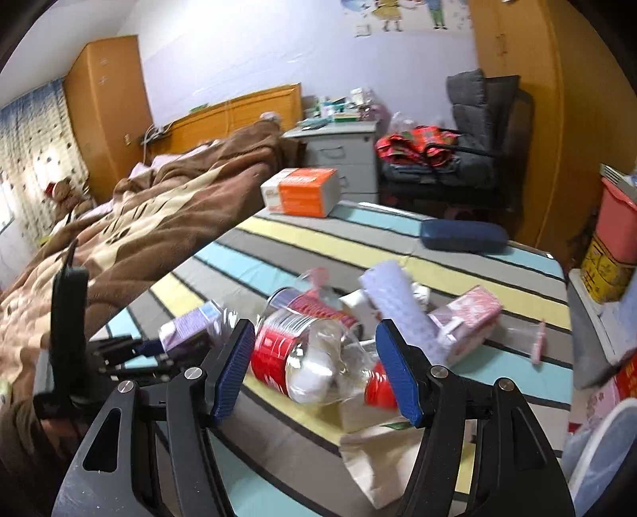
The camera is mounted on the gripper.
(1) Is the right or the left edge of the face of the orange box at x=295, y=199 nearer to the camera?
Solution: Right
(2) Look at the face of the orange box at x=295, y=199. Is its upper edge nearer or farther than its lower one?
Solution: Nearer
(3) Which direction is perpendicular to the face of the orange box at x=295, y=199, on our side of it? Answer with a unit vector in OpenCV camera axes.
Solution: (-0.41, 0.58, -0.70)
